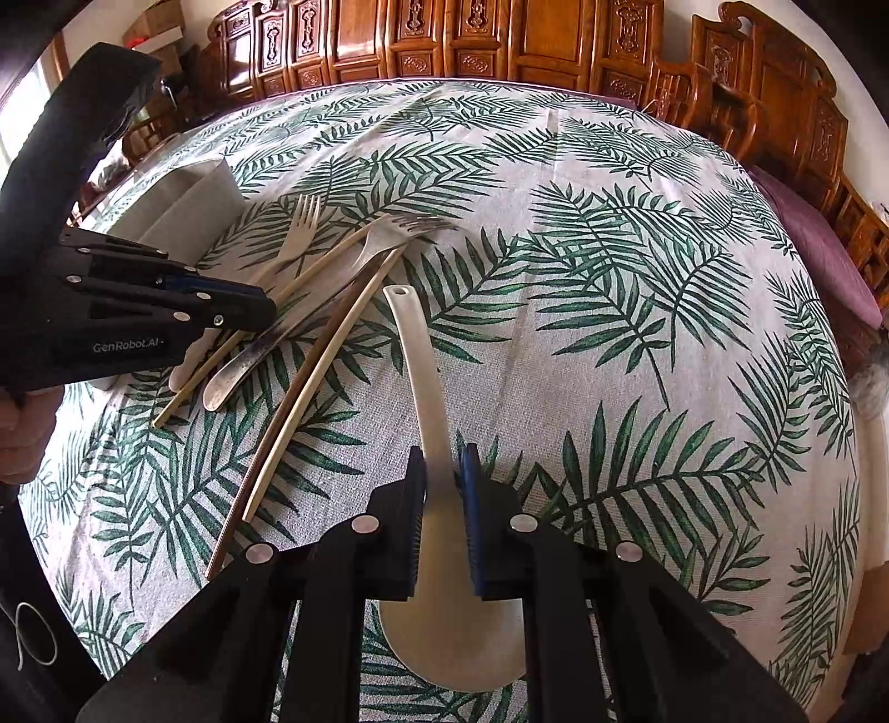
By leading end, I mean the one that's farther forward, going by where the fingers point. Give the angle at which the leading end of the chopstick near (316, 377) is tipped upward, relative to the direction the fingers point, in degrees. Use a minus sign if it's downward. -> 48
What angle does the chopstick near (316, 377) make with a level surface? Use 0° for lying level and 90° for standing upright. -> 0°.
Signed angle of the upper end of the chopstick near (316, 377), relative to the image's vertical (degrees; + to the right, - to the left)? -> 29
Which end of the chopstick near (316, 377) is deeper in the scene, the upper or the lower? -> Upper.
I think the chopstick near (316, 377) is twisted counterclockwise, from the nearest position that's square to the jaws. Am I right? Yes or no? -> No.
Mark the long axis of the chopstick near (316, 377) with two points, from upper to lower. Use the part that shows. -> (403, 241) and (244, 521)
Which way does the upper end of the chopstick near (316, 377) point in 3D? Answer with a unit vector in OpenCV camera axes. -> (0.35, -0.81, 0.47)
